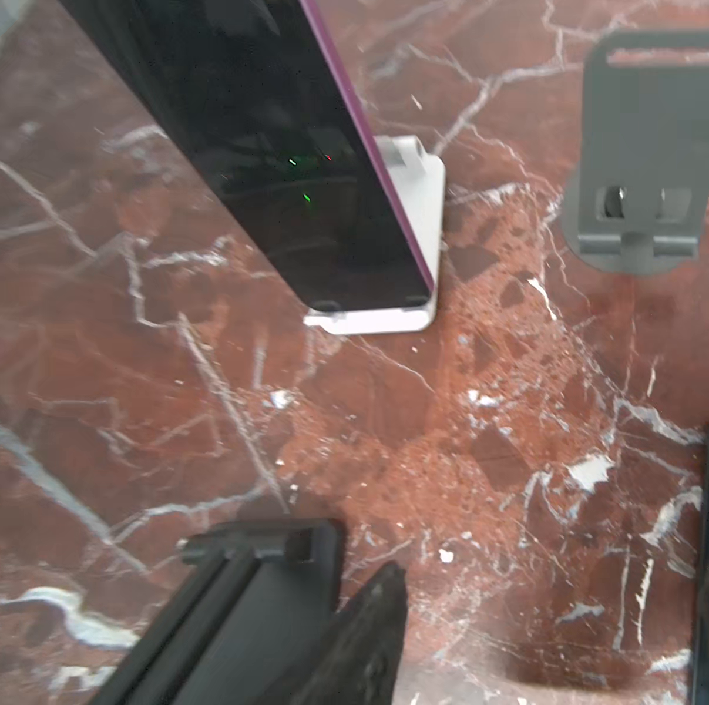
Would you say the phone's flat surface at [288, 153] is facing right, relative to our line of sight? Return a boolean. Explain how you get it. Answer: Normal (right, down, forward): x=-0.27, y=0.81, z=-0.52
Result: False
